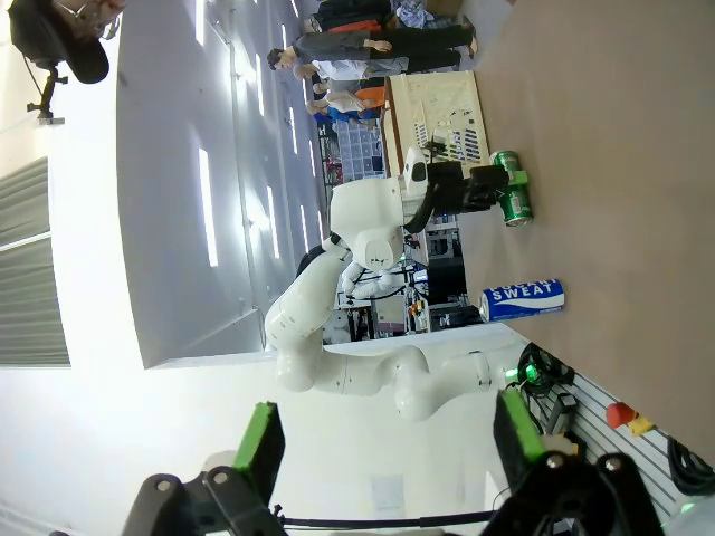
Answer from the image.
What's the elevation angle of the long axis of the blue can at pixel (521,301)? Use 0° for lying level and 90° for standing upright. 82 degrees.
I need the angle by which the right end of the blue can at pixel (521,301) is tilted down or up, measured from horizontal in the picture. Up by 12 degrees.
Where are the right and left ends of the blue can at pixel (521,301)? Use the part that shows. (563,292) and (479,310)
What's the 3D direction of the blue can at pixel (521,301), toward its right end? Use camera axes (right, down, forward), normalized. x=0.97, y=-0.19, z=-0.15
